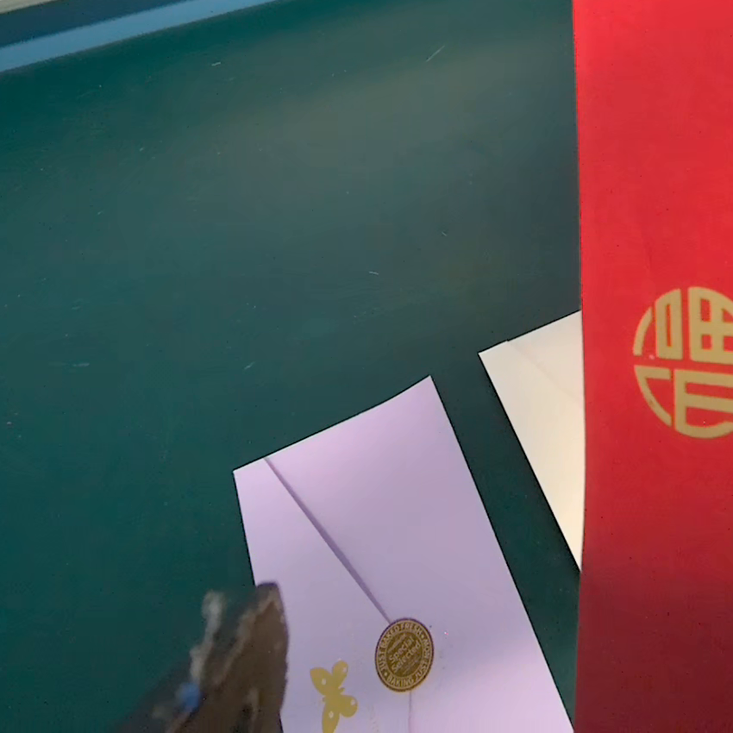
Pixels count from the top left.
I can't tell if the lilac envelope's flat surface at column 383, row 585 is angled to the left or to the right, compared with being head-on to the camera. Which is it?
Left
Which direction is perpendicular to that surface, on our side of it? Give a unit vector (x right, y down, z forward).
(-0.25, -0.40, -0.88)
